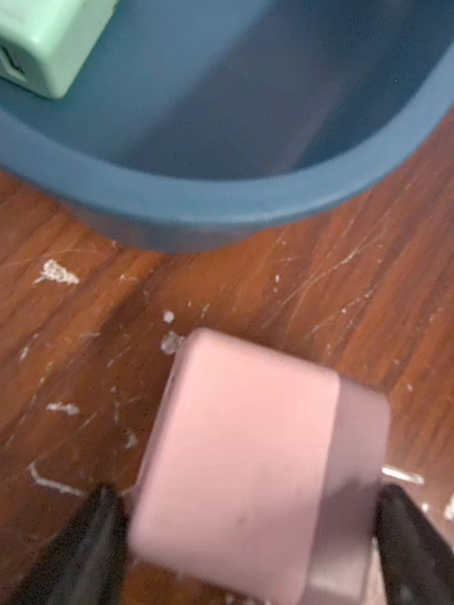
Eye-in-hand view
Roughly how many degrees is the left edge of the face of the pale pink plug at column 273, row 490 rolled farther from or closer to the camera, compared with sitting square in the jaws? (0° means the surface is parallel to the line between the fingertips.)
Closer by 7°
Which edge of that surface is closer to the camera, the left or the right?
Left
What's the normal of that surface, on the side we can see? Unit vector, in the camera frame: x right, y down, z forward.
(0.09, -0.08, -0.99)
